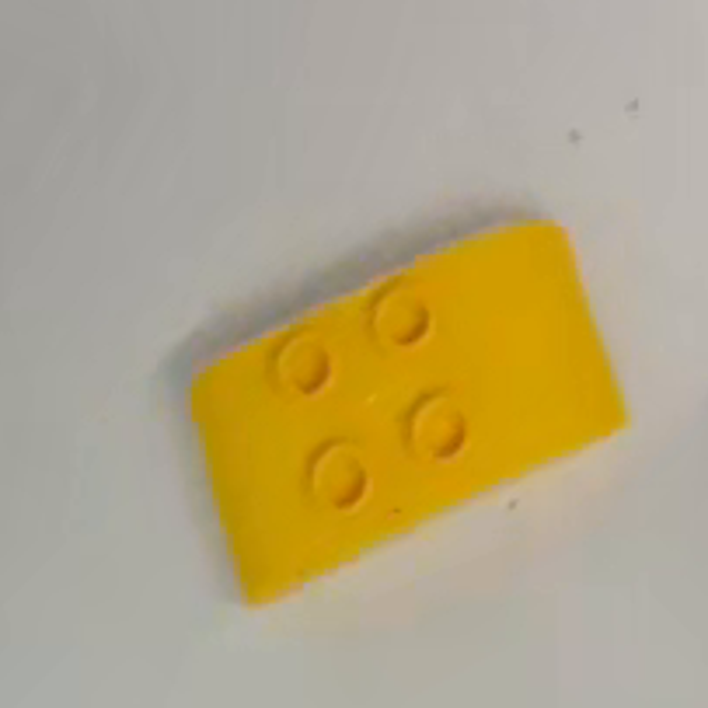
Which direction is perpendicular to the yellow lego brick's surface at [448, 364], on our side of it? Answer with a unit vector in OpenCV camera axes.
x=-0.13, y=-0.11, z=-0.99
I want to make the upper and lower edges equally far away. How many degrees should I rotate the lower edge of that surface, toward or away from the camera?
turn it 6° away from the camera
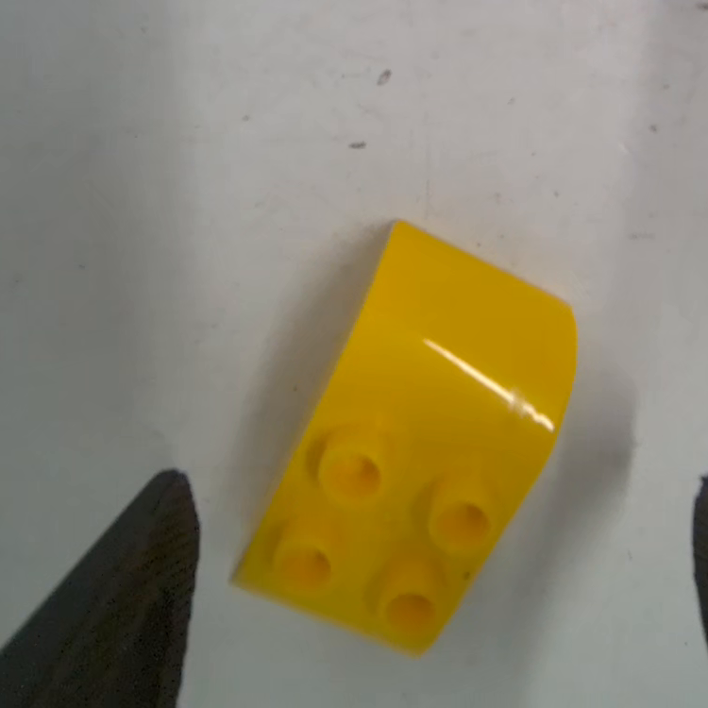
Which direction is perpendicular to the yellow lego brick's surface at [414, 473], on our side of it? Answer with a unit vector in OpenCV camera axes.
x=-0.20, y=0.50, z=-0.84
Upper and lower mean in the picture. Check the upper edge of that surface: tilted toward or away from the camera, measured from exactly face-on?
toward
